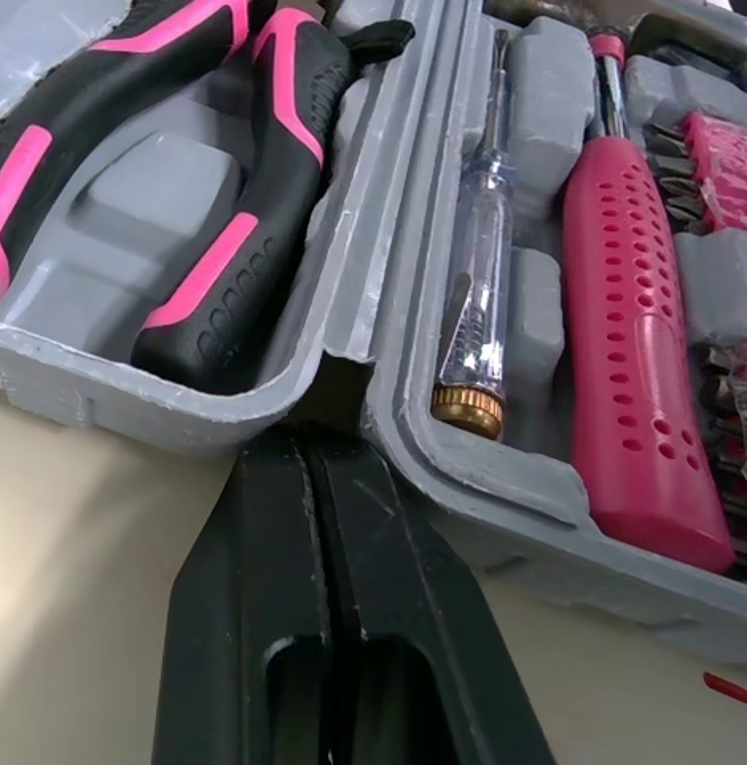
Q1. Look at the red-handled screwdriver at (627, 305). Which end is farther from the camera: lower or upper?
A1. upper

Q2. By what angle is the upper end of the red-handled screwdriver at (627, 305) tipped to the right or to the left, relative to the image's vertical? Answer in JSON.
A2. {"direction": "left", "degrees": 5}

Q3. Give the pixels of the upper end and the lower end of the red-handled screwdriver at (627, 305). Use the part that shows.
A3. (602, 32) and (650, 568)

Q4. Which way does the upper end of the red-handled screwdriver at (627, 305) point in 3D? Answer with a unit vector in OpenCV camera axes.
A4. x=0.16, y=-0.78, z=0.61

